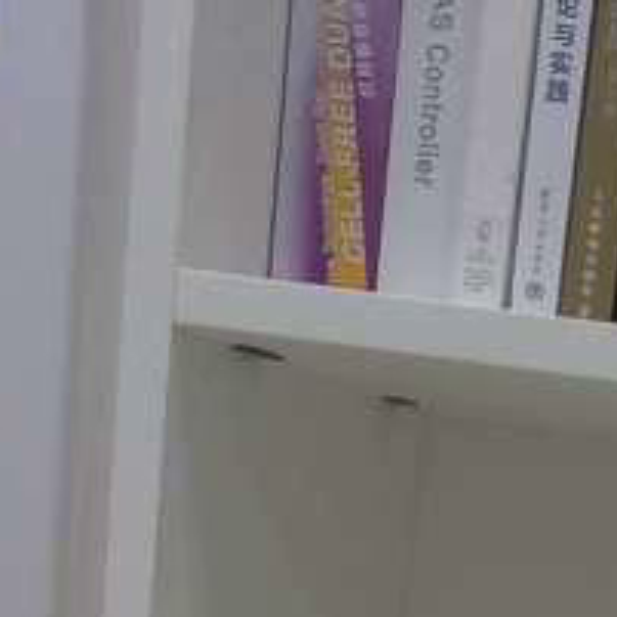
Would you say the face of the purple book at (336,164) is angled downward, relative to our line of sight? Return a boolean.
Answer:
False
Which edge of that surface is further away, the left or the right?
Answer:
Left
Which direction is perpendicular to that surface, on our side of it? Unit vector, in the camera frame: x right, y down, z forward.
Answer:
[-0.42, -0.17, -0.89]
